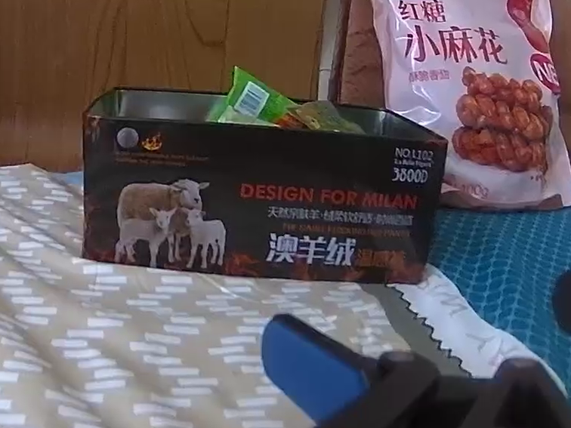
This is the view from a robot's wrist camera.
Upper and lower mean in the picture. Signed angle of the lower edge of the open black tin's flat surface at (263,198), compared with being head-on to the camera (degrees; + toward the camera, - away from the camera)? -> -18
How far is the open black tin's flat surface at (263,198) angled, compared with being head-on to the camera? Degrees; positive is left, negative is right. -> -8
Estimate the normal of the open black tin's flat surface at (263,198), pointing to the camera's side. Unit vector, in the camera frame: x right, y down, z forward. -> [0.17, 0.33, -0.93]
